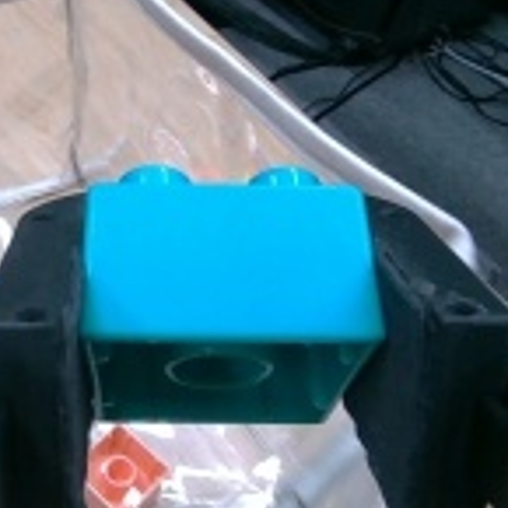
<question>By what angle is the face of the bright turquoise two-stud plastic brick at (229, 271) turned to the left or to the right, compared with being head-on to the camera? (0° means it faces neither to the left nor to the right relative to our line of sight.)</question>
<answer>Right by 4 degrees.</answer>
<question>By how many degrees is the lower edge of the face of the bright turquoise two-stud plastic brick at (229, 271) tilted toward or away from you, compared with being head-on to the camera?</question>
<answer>Toward by 27 degrees.</answer>
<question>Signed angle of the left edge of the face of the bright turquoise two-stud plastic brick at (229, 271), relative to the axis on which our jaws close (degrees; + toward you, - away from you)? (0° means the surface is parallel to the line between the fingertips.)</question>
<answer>-2</answer>
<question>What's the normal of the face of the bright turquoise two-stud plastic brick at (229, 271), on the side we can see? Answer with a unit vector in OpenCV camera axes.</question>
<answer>x=0.09, y=-0.47, z=-0.88</answer>
